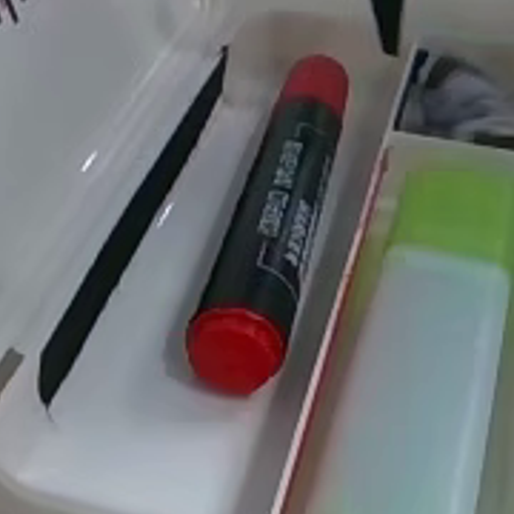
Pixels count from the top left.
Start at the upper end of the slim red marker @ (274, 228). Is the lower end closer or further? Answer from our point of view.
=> Closer
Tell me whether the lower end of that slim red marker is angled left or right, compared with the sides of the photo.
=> Left
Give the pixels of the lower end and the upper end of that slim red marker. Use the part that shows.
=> (222, 394) and (327, 57)
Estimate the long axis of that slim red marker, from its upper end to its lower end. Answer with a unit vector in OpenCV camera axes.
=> [-0.18, 0.57, -0.80]
